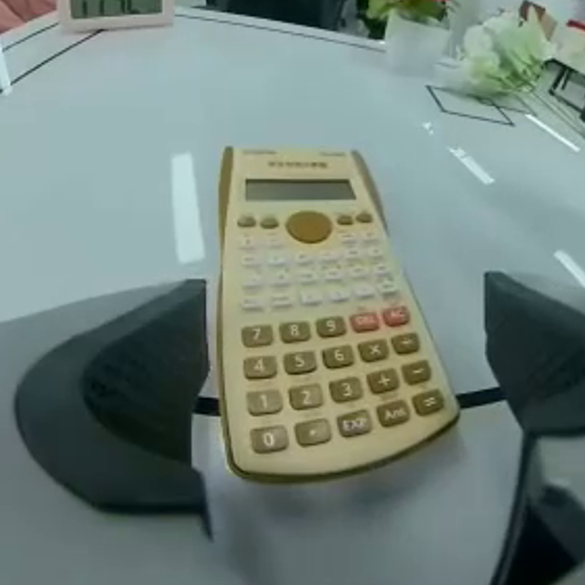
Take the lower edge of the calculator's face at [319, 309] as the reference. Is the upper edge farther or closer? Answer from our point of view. farther
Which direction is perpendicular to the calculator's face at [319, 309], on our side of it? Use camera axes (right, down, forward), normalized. x=0.03, y=-0.48, z=-0.88
